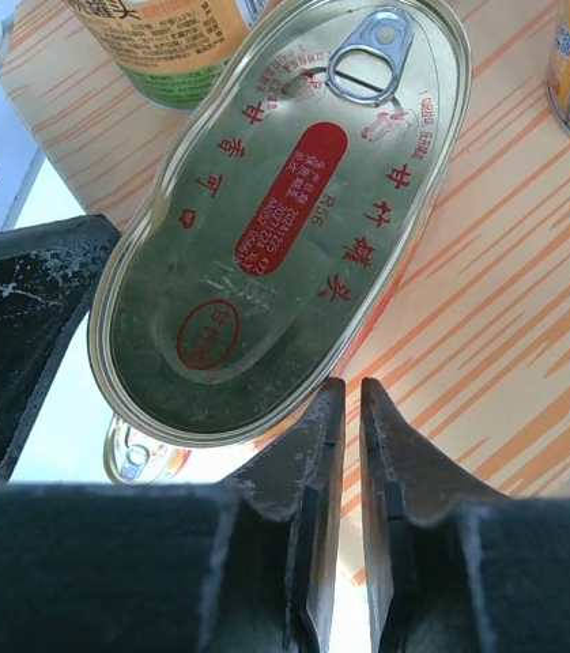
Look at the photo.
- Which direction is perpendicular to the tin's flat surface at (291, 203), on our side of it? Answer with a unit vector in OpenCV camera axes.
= x=-0.17, y=-0.20, z=-0.96
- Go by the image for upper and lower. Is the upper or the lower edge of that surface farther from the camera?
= Upper
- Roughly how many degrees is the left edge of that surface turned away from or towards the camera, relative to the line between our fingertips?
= 3 degrees away
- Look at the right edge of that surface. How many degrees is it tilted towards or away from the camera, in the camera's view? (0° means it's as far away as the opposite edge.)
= 10 degrees towards
